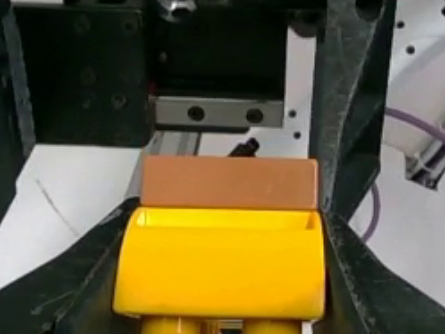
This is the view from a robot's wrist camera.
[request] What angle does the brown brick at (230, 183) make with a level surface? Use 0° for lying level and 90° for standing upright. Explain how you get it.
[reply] Ends: right (317, 186); left (142, 179)
Axis, left to right (right, down, forward): [1.00, 0.04, -0.07]
Up: [0.35, -0.67, -0.65]
Result: 22°
